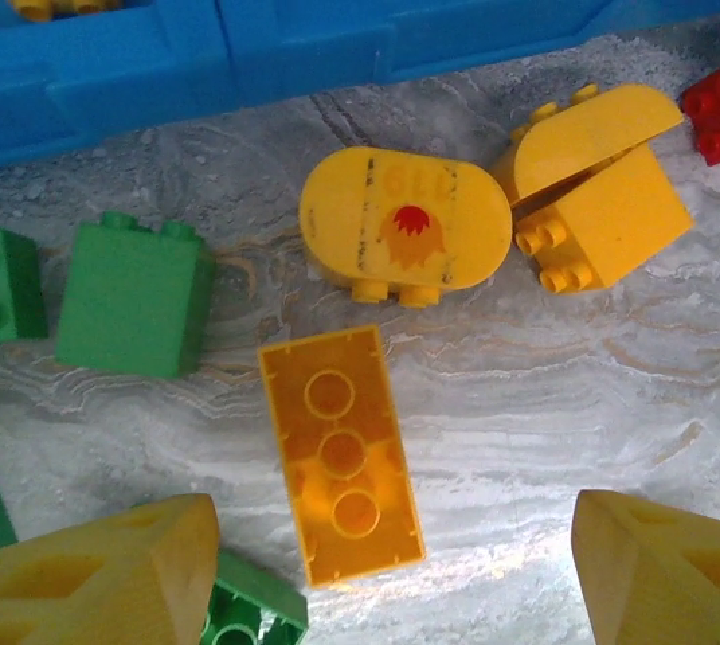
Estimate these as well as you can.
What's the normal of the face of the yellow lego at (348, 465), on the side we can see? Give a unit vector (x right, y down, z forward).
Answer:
[0.05, -0.03, -1.00]
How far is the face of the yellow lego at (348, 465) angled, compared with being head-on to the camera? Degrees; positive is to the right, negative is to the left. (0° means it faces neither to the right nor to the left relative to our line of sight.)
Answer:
2
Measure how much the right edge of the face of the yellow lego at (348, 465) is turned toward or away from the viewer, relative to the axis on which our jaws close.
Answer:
Away from the viewer by 6°.
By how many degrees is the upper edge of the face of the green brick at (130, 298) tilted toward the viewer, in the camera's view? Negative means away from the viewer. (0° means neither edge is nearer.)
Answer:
-4
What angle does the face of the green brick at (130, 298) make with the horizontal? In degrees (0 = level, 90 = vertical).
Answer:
0°.
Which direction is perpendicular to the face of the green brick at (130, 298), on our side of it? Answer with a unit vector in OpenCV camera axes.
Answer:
[0.11, -0.02, -0.99]
